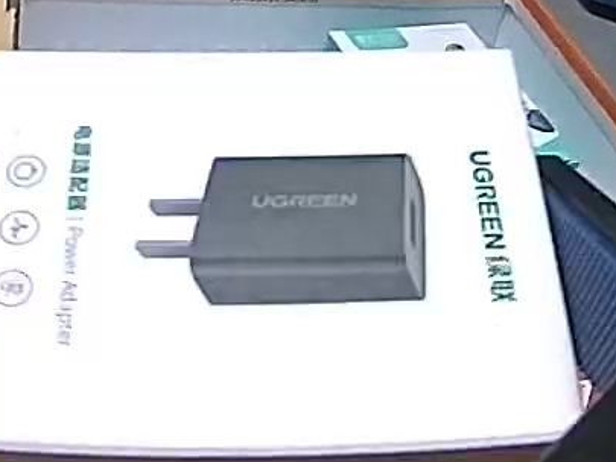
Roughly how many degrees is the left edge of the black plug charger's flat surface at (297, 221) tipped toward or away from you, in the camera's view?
3 degrees away.
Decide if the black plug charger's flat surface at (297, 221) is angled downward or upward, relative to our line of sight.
Up.
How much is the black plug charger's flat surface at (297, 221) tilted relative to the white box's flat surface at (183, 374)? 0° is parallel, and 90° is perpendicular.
6 degrees.
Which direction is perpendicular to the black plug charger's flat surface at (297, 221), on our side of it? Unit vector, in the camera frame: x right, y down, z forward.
[-0.03, -0.65, -0.76]
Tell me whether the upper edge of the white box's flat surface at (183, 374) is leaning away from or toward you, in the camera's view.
Away.
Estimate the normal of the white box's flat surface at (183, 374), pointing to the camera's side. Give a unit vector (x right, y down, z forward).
[0.03, -0.57, -0.82]
